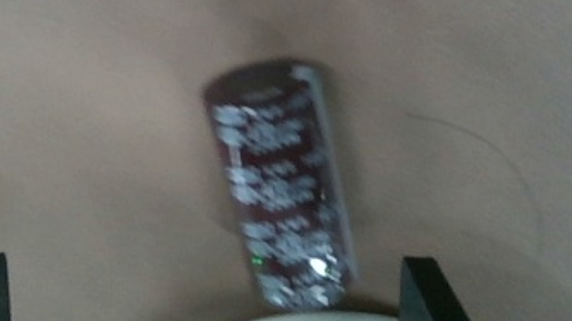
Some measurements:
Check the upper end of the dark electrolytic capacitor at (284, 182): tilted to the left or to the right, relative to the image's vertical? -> To the left
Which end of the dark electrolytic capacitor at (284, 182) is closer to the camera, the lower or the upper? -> The upper end
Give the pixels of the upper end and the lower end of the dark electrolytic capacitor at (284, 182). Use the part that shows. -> (260, 62) and (309, 311)
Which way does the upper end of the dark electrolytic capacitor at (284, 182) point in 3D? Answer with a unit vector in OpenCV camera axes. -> (-0.17, -0.88, -0.45)
